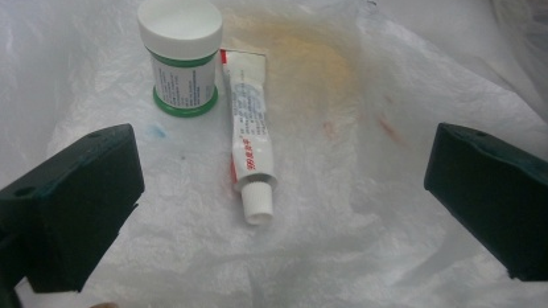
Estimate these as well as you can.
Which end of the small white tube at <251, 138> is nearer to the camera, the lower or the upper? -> The lower end.
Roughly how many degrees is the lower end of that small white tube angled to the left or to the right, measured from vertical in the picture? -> To the right by 5°.
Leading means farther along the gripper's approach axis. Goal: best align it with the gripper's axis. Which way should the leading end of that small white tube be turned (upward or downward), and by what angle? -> Turn it downward by 37°.
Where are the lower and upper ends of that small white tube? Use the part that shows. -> <259, 224> and <242, 49>
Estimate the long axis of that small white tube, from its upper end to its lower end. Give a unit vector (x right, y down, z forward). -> [0.12, 0.81, -0.57]
